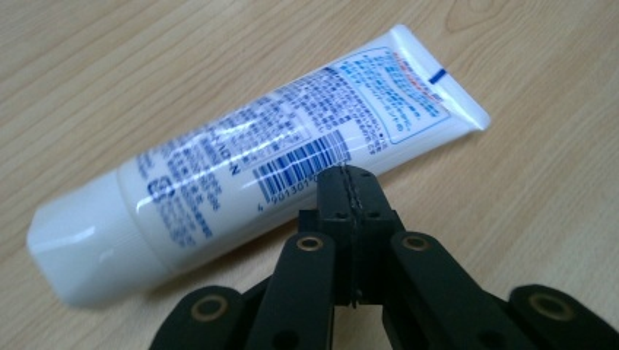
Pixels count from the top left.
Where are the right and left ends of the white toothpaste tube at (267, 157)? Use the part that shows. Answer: (462, 55) and (45, 275)
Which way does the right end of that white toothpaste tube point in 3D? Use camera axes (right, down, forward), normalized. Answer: x=0.85, y=-0.48, z=0.22
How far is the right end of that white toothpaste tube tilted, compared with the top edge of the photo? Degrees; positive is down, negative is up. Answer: -28
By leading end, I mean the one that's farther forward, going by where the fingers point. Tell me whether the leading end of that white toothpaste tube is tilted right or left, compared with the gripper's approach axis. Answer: Right.
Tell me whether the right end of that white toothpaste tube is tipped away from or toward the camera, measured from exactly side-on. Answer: Away.
